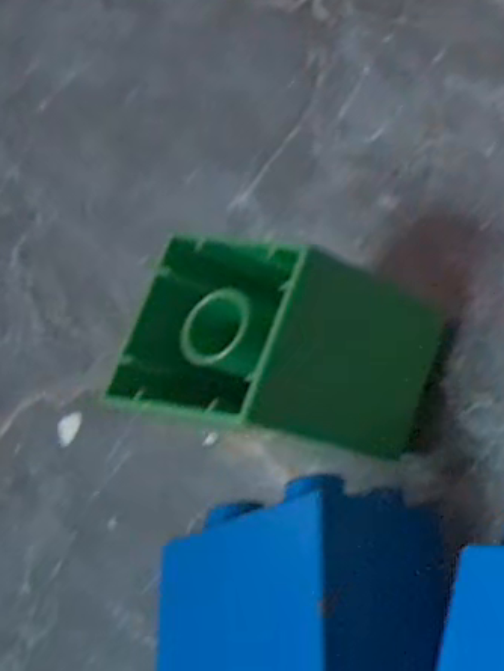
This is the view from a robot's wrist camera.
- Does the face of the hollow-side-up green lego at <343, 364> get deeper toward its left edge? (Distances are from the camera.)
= nope
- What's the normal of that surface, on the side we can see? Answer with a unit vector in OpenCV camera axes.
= [0.69, 0.11, -0.72]
